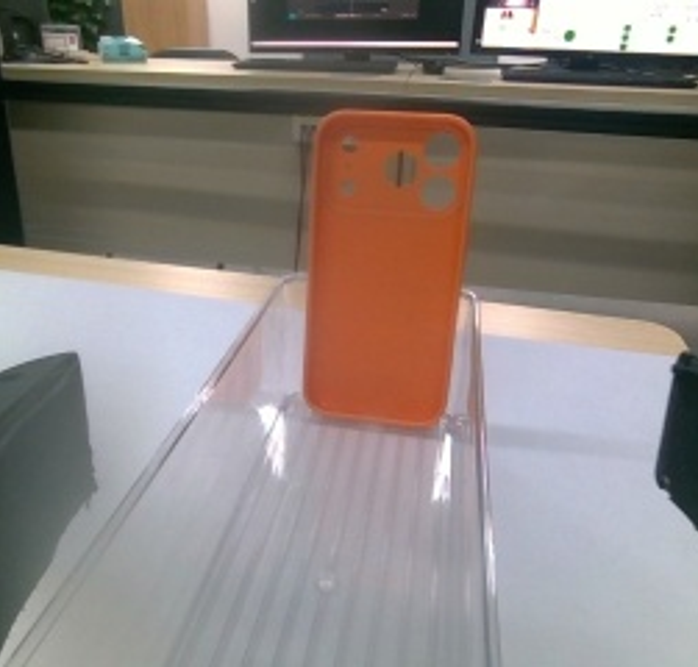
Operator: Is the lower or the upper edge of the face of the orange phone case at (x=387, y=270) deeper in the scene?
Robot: lower
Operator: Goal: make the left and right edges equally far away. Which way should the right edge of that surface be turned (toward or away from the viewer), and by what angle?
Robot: turn it away from the viewer by 2°
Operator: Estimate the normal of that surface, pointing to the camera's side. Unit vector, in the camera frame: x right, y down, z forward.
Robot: x=-0.10, y=0.24, z=-0.96
